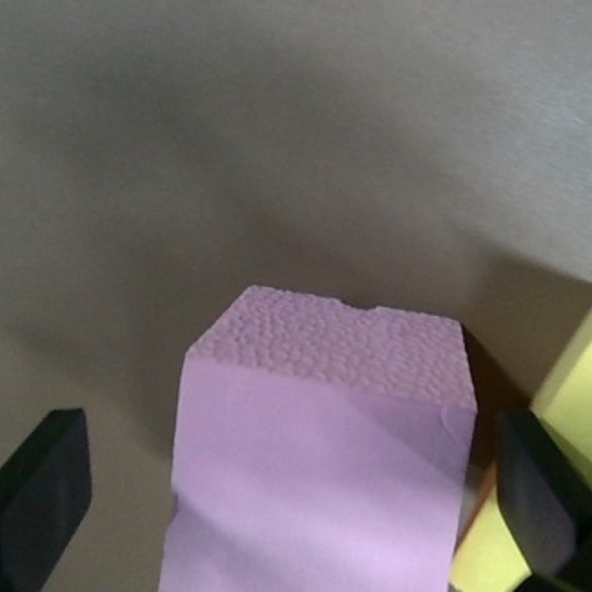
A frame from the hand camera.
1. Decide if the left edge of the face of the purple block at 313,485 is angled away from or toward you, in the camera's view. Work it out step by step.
Normal (right, down, forward): x=-0.18, y=0.22, z=-0.96
Result: Away.
